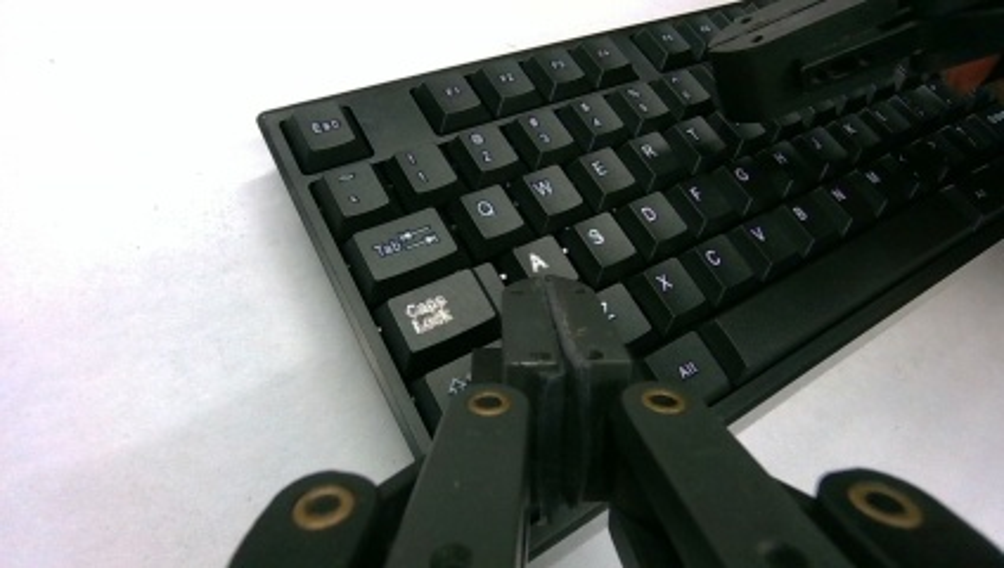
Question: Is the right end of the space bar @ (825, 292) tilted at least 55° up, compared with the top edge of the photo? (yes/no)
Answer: No.

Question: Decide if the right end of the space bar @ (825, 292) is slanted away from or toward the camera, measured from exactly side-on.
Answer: Away.

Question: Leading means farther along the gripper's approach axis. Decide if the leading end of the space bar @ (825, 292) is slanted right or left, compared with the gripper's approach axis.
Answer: Right.

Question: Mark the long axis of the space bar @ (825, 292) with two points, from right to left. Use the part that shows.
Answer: (956, 207) and (718, 361)

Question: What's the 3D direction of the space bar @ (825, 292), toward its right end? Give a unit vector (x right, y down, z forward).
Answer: (0.84, -0.38, 0.38)

